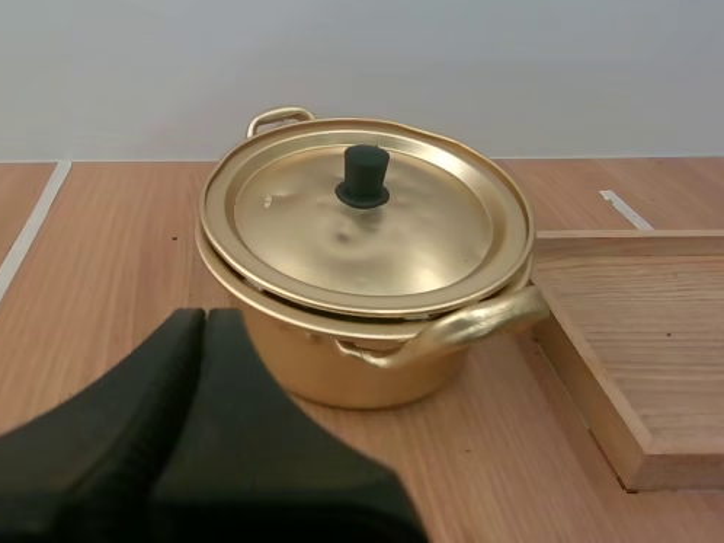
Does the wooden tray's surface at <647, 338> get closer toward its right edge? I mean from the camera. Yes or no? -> no
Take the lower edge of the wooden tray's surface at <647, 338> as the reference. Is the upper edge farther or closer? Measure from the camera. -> farther
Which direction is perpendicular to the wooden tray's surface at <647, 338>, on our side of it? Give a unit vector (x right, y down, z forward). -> [0.10, -0.78, -0.62]
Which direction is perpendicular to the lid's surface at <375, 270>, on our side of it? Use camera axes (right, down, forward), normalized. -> [0.07, -0.75, -0.65]
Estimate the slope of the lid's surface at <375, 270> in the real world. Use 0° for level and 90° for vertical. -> 3 degrees
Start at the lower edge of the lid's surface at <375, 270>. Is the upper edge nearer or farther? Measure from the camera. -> farther
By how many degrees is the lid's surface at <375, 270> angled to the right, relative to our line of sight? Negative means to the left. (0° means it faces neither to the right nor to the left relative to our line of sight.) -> 8
